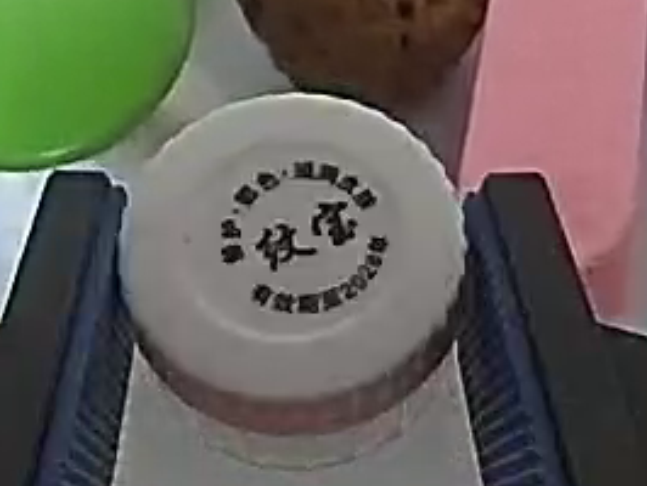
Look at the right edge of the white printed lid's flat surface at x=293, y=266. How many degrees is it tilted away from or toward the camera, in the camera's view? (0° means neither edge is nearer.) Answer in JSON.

{"direction": "toward", "degrees": 7}

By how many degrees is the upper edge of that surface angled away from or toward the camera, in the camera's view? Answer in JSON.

{"direction": "away", "degrees": 22}

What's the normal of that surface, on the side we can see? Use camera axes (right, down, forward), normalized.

(-0.10, -0.38, -0.92)

